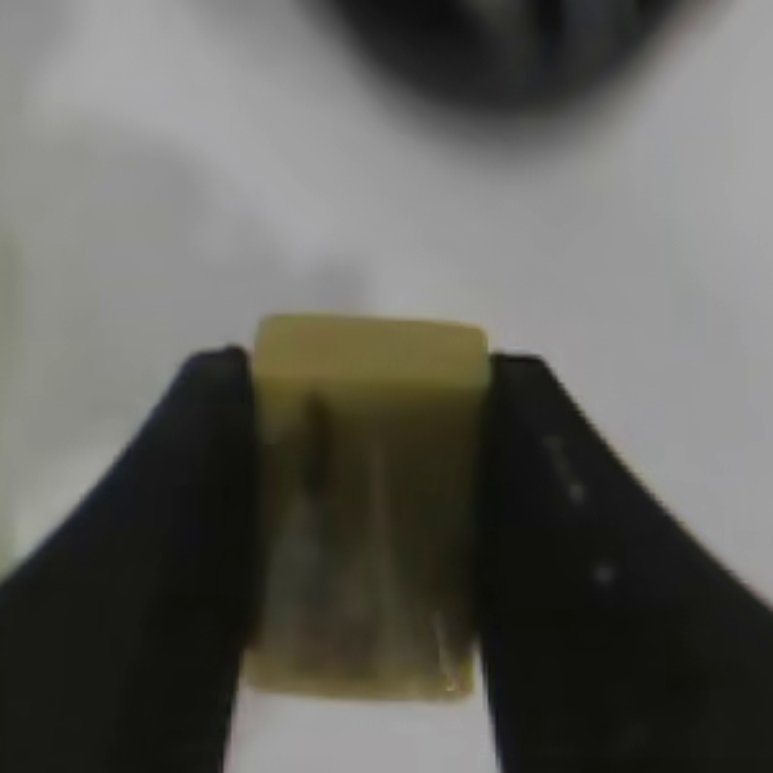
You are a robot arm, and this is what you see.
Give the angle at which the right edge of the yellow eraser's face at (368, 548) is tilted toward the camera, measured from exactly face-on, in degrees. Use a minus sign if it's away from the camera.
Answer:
-4
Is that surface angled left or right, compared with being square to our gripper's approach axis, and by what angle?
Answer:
2 degrees right.
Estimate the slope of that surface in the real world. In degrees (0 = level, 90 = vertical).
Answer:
24 degrees.
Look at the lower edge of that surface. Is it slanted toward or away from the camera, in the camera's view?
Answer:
Away.
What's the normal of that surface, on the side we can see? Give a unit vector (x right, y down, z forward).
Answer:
(0.07, 0.43, -0.90)
